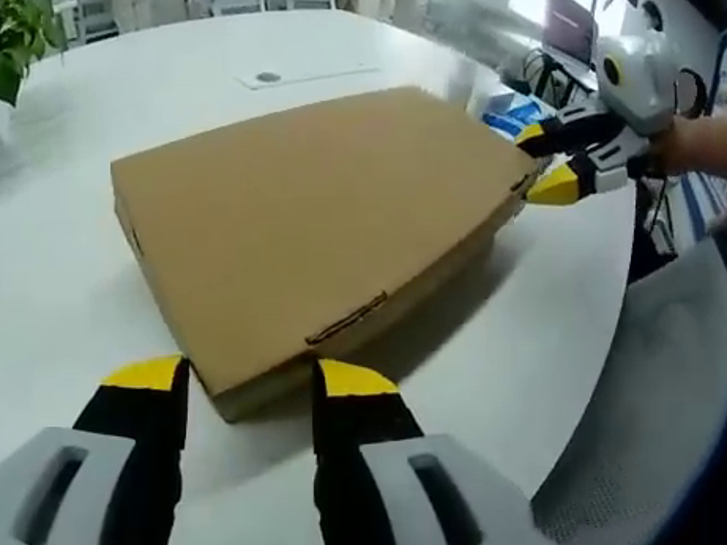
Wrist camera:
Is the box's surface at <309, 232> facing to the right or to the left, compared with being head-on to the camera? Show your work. Normal (right, down, forward): [0.24, -0.57, -0.79]
Result: To the right
